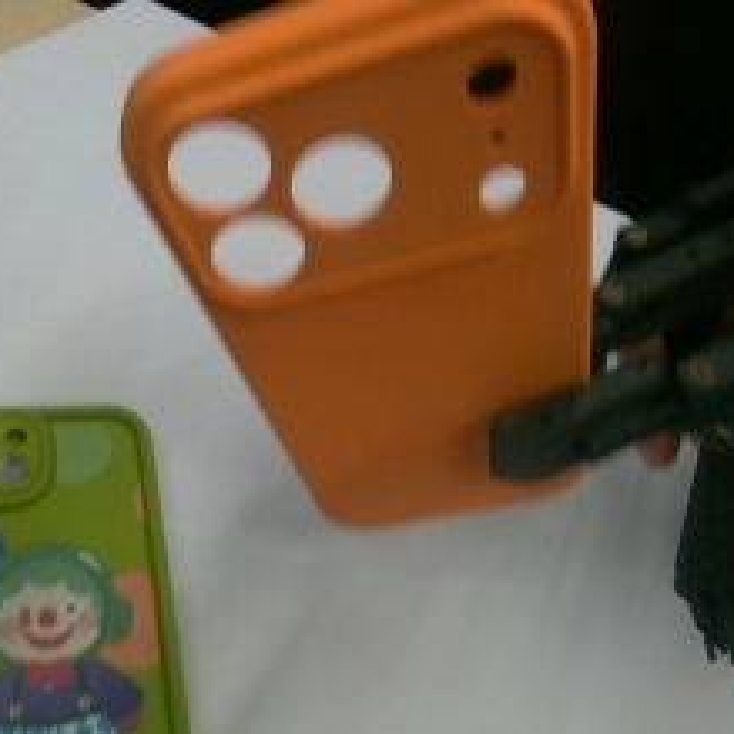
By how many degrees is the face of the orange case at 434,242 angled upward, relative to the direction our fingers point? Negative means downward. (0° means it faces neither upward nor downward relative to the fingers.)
-34
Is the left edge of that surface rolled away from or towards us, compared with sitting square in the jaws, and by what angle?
towards us by 2°
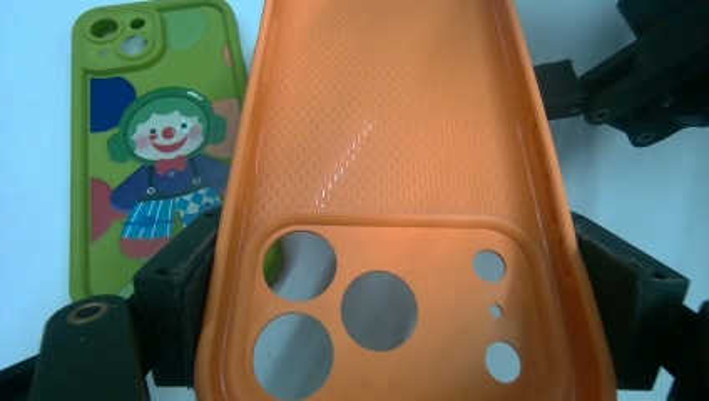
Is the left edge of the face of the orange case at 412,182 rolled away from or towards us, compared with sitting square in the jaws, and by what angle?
towards us by 2°
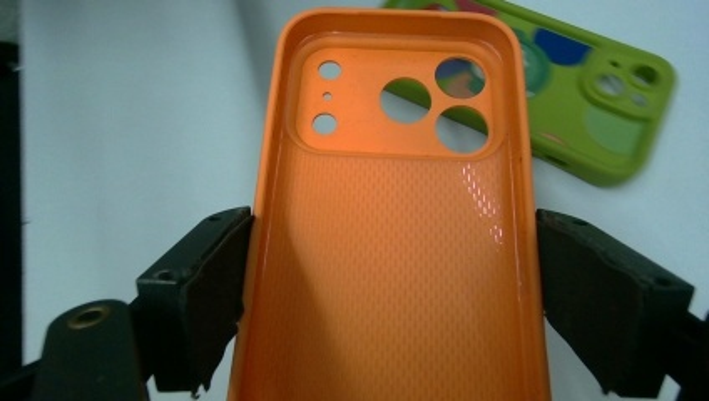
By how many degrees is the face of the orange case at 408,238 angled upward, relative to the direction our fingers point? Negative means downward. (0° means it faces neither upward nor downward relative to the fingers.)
36
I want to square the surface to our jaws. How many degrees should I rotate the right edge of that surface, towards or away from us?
turn it away from us by 1°
